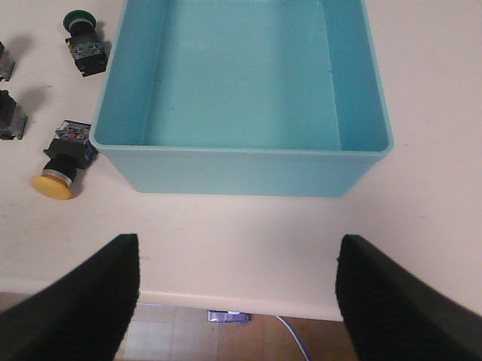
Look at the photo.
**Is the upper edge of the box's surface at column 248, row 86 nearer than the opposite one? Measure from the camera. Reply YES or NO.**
NO

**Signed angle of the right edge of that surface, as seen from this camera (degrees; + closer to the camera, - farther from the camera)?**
-4

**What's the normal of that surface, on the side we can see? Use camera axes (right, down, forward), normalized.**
(0.03, -0.44, -0.90)

